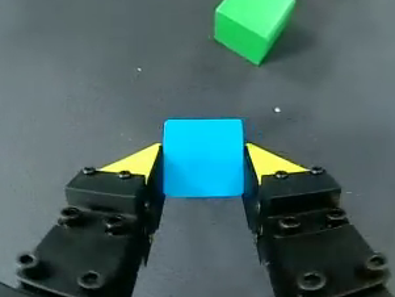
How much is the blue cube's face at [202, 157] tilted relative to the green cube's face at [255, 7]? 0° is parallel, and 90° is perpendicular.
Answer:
4°
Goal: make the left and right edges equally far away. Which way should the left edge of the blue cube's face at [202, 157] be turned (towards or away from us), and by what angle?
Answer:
turn it away from us by 2°
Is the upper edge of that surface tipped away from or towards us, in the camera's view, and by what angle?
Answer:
away from us by 5°
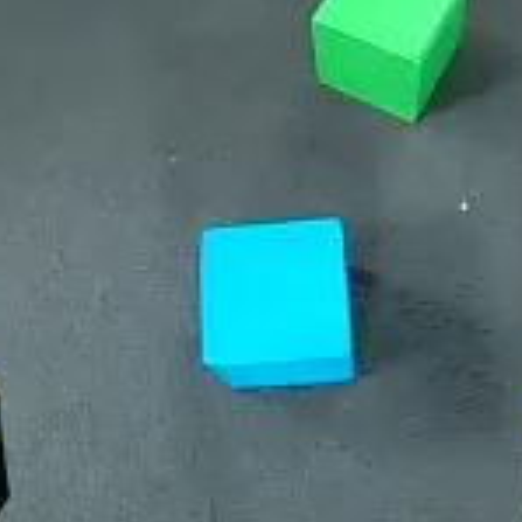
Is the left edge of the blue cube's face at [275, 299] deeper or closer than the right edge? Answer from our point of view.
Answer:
deeper
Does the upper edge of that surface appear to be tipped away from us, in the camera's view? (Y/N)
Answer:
Y
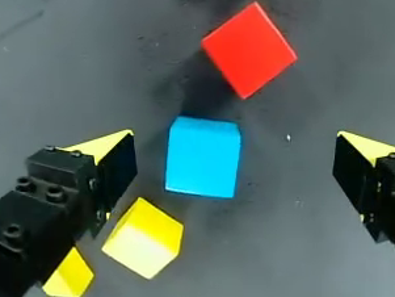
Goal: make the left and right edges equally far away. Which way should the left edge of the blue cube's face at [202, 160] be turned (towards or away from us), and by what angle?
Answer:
turn it towards us by 4°
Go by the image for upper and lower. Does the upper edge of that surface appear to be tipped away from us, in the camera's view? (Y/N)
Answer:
N
